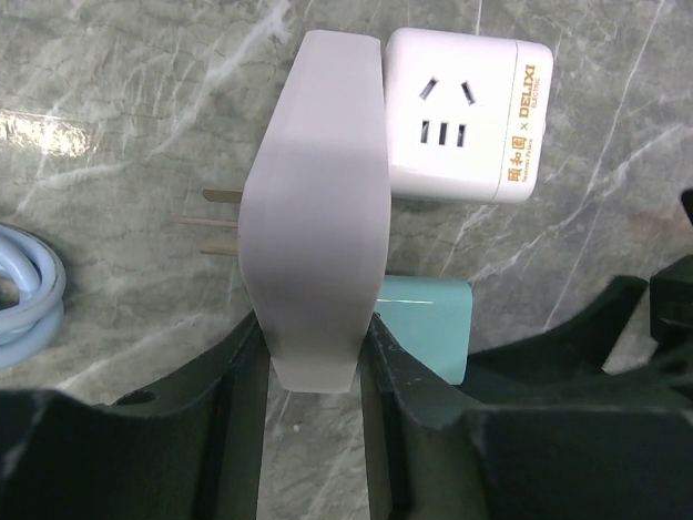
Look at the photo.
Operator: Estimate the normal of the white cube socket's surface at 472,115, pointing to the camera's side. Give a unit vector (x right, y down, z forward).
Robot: x=0.06, y=0.10, z=-0.99
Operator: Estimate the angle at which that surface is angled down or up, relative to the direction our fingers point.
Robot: 43° up
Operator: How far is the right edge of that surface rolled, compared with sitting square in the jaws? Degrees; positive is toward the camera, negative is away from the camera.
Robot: -2
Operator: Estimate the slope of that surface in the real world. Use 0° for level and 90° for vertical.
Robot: 25°
